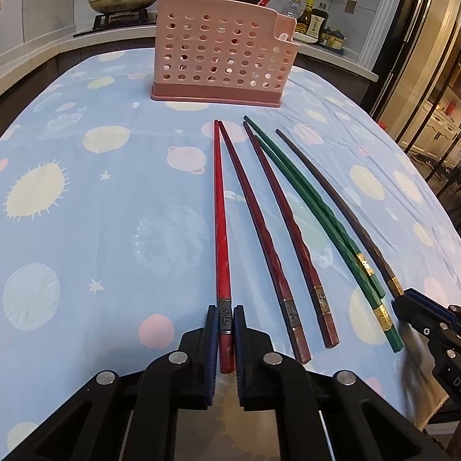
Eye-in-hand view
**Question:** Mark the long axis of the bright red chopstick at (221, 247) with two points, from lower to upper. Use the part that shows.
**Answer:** (228, 374) and (216, 120)

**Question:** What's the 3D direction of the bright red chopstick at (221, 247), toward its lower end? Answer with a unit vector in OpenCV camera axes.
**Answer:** x=0.06, y=0.80, z=-0.60

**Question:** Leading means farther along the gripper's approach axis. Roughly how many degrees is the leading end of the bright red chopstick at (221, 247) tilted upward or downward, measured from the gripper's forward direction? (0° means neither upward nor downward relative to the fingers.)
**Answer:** Upward by 43°.

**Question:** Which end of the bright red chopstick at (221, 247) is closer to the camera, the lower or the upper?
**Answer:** The lower end.

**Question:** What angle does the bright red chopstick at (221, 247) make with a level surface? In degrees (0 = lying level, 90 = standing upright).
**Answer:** 1°.

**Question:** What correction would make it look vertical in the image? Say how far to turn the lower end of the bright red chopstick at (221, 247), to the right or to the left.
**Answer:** Turn it to the left by 3°.

